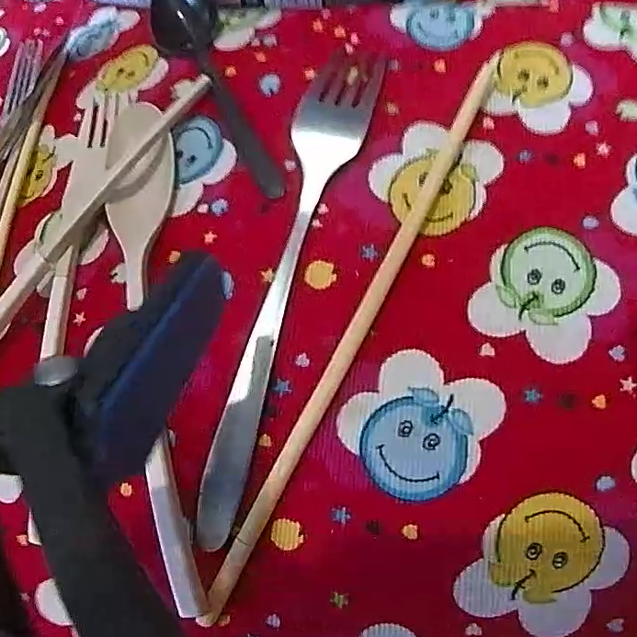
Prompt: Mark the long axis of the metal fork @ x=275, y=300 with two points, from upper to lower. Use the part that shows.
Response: x=357, y=49 and x=208, y=550

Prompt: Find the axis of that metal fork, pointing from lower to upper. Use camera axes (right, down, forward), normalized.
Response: (0.26, -0.94, 0.21)

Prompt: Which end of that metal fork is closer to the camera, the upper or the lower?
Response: lower

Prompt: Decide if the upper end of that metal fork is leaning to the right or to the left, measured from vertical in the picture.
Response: right

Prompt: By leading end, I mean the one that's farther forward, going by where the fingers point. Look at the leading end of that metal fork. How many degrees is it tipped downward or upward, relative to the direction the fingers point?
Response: 38 deg up

